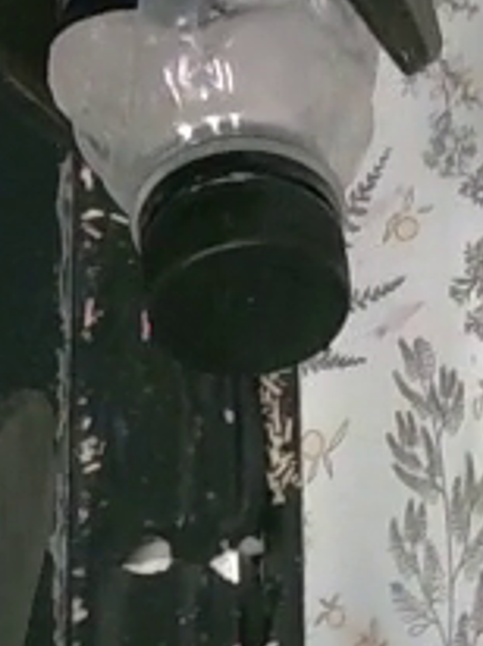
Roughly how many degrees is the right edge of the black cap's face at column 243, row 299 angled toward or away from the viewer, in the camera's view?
away from the viewer by 3 deg
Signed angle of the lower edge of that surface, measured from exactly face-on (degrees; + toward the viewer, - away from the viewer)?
-43
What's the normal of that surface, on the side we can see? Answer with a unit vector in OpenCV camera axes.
(0.04, 0.70, -0.71)
